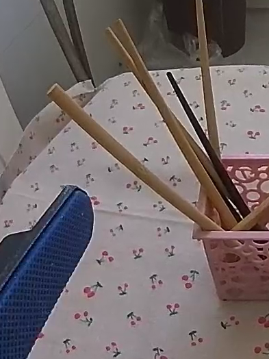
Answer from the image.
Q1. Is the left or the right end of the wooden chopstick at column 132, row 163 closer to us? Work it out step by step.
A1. Ends: left column 50, row 88; right column 218, row 233
Axis, right to left (right, down, forward): x=-0.70, y=-0.57, z=-0.43
Result: left

